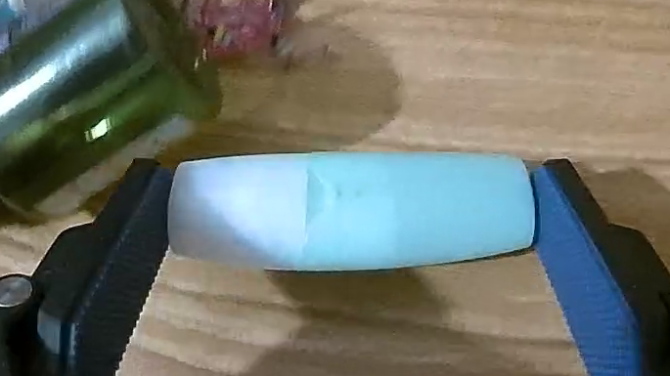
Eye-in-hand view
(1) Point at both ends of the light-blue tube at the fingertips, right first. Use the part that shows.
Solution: (x=534, y=201) and (x=169, y=215)
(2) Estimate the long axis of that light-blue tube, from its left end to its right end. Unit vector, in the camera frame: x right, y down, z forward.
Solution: (1.00, -0.03, 0.04)
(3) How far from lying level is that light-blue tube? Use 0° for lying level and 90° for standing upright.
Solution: 6 deg
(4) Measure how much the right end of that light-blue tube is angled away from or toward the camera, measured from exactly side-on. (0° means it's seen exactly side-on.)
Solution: 4 deg away
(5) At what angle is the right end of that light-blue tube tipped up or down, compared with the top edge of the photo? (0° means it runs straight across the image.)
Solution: 2 deg up
